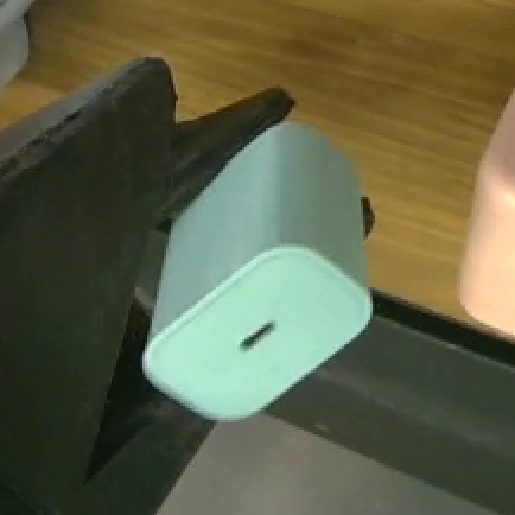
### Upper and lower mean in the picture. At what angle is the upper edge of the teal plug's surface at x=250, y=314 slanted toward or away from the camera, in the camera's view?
44° toward

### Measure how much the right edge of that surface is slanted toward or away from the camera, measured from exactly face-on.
4° toward

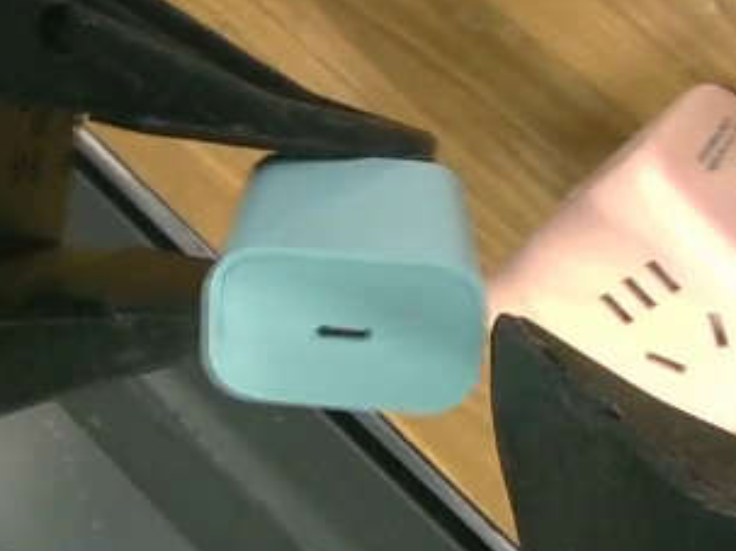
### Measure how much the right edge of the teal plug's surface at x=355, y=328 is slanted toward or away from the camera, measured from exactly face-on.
3° toward

